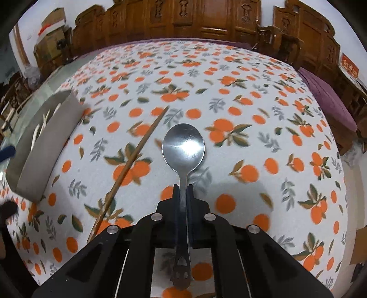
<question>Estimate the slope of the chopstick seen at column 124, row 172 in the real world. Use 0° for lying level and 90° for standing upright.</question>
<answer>0 degrees</answer>
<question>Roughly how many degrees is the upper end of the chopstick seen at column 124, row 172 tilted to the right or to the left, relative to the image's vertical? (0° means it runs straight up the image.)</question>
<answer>to the right by 30 degrees</answer>
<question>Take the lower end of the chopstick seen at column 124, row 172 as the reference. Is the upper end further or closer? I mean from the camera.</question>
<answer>further</answer>
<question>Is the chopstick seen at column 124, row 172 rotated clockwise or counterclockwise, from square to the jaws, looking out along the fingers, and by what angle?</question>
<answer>clockwise by 30 degrees</answer>
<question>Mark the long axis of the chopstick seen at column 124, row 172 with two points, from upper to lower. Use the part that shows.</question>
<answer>column 168, row 105 and column 88, row 243</answer>
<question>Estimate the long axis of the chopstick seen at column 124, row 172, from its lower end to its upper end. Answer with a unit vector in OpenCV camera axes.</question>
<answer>(0.38, -0.78, 0.49)</answer>
